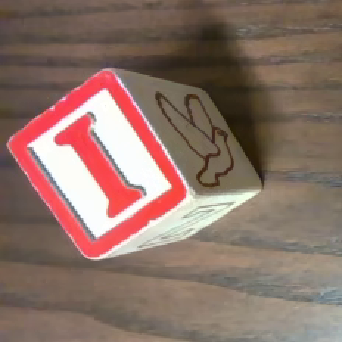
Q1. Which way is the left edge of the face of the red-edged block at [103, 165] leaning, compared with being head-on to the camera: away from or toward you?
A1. away from me

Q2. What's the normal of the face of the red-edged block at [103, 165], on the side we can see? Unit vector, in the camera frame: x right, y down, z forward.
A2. (-0.59, 0.04, -0.81)

